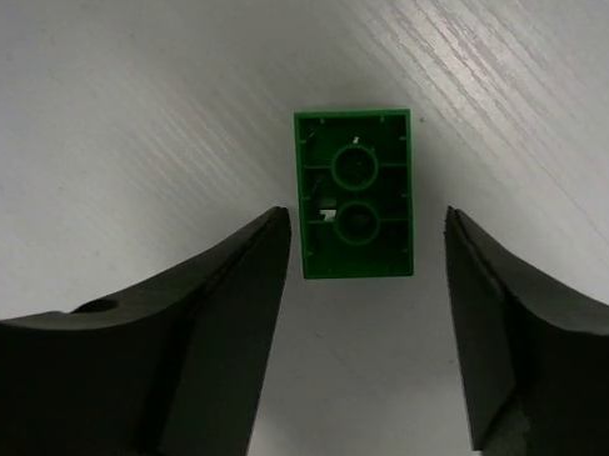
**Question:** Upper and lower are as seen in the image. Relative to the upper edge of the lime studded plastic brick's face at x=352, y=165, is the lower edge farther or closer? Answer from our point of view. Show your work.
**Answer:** Normal (right, down, forward): (-0.17, 0.28, -0.95)
Result: Farther

